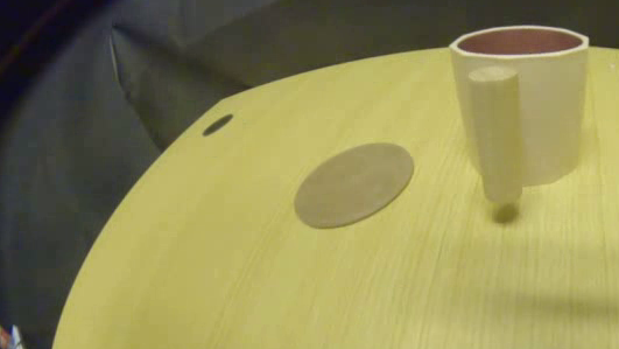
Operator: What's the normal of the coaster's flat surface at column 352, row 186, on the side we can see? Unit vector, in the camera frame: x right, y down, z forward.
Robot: [-0.43, -0.75, -0.50]
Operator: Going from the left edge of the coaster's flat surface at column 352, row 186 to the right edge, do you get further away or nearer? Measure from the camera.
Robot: Nearer.
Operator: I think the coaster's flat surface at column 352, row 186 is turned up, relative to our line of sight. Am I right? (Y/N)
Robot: Y
